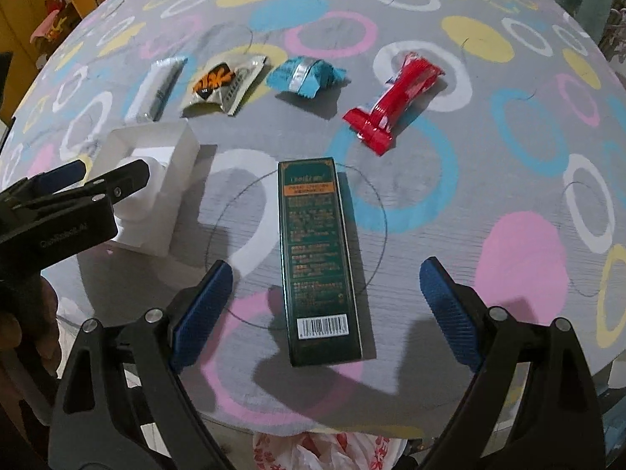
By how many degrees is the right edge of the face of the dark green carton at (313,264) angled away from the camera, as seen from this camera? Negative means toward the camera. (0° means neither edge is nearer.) -3
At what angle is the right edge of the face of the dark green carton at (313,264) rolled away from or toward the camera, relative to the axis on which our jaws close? 0°
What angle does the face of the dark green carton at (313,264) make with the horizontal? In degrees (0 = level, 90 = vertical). 4°
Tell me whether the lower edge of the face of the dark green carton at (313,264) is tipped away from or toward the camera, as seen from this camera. toward
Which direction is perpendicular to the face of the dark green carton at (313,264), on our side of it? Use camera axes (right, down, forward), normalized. [-0.05, -0.31, -0.95]
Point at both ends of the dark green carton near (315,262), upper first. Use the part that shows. (305,159) and (328,364)
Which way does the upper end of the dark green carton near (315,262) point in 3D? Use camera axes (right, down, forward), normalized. [-0.10, -0.94, 0.31]
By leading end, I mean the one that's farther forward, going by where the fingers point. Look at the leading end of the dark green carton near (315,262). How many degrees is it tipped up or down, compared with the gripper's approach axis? 48° up
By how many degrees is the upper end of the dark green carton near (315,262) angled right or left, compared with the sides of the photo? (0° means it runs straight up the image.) 6° left
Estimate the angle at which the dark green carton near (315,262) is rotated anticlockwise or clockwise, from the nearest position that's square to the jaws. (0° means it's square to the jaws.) 9° anticlockwise
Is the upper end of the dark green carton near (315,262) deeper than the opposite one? yes
